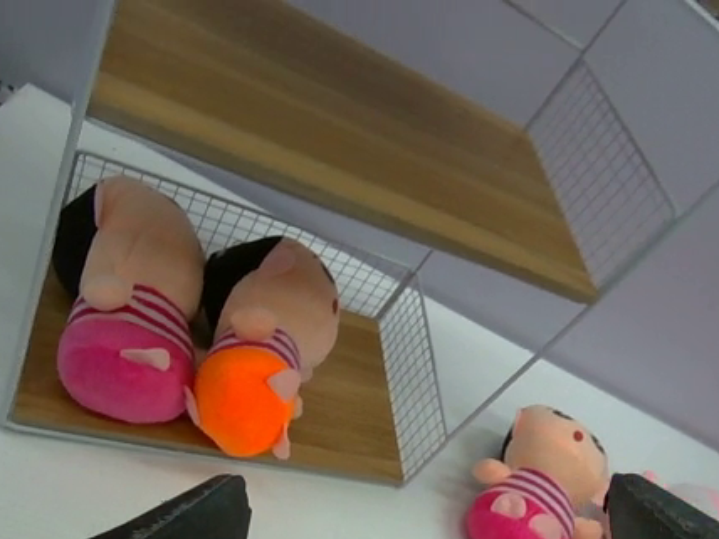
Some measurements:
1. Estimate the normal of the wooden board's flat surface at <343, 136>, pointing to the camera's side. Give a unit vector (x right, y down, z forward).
x=0.45, y=-0.68, z=-0.57
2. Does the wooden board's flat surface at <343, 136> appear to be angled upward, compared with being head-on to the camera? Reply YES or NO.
YES
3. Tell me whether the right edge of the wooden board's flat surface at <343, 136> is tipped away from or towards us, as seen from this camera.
away
